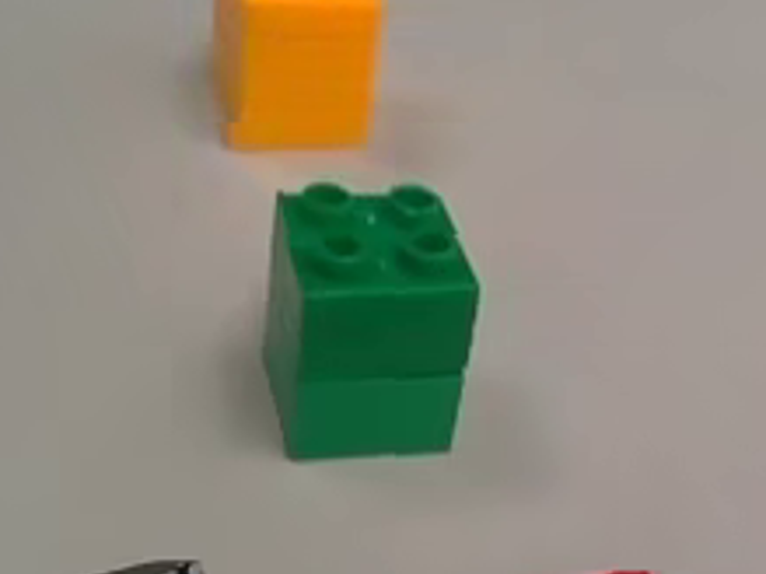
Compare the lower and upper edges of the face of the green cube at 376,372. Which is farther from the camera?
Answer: Lower.
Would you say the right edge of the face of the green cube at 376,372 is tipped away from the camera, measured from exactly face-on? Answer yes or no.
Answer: Yes.
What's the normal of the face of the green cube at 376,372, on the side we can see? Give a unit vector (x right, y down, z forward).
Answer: [0.20, 0.56, -0.81]
